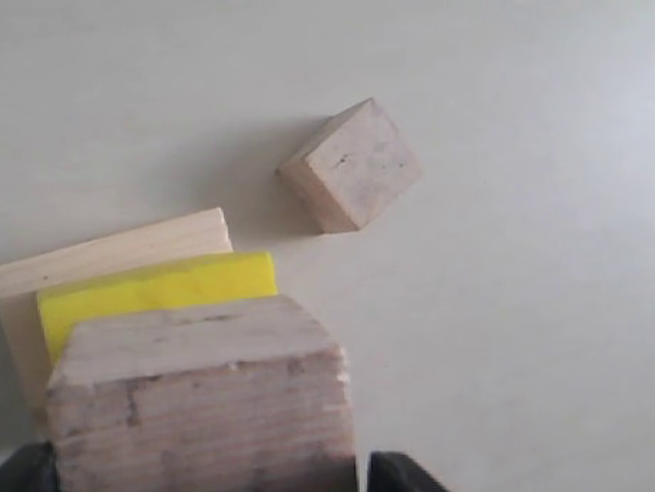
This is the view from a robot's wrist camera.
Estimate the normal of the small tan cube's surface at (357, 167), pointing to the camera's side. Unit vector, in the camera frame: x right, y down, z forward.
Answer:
x=0.37, y=-0.05, z=-0.93
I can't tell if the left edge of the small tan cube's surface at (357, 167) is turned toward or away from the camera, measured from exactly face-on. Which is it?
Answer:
Toward.
